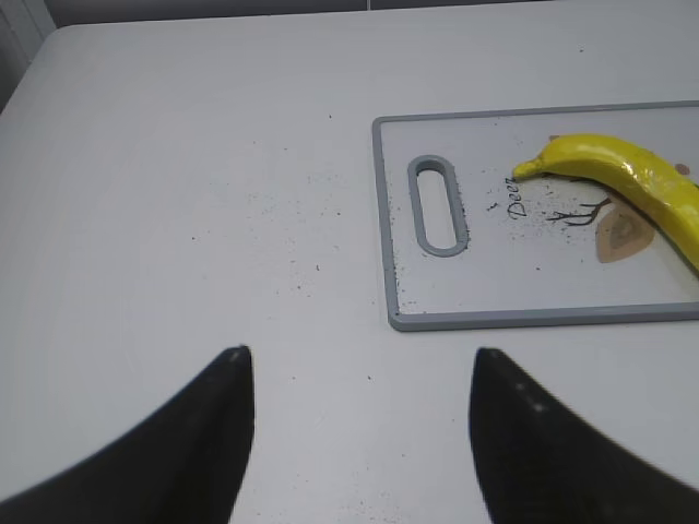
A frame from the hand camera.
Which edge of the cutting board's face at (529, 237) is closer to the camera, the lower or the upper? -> the lower edge
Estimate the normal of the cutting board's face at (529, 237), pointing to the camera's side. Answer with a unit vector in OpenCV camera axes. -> (-0.04, -0.60, -0.80)
